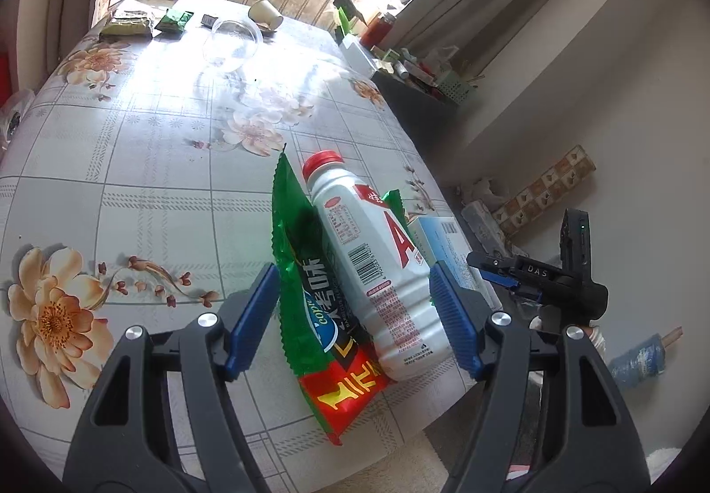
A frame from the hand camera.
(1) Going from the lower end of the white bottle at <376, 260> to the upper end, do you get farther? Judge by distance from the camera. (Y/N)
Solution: Y
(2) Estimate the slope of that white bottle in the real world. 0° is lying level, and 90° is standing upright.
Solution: 5°.
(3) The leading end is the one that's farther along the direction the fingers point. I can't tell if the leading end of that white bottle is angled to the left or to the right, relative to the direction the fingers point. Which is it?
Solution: Left.
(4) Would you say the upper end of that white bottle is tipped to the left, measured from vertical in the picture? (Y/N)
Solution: Y
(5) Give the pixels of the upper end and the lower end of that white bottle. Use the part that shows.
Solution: <317, 152> and <436, 364>
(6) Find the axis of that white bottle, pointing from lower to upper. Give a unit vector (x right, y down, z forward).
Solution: [-0.44, -0.83, 0.35]
